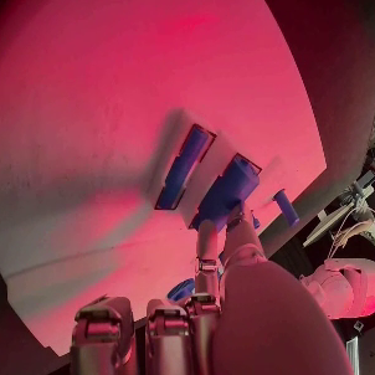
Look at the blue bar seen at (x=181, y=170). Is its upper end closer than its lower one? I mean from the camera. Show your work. Ends: upper (x=202, y=128); lower (x=163, y=212)
Axis, lower to upper (right, down, forward): [0.45, -0.73, -0.52]
Result: yes
